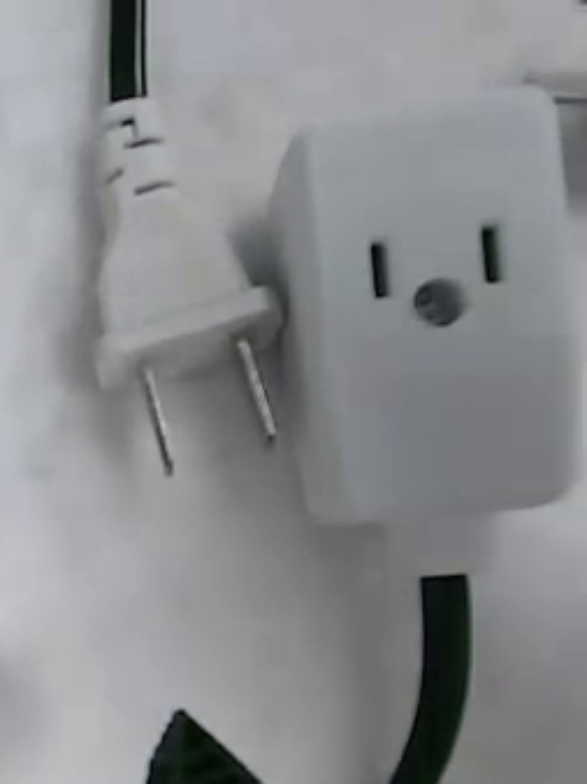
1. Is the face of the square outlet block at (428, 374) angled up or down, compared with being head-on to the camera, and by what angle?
7° up
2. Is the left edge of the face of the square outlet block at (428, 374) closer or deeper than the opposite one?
closer
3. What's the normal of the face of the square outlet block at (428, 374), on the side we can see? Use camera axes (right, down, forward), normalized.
x=0.19, y=-0.10, z=-0.98
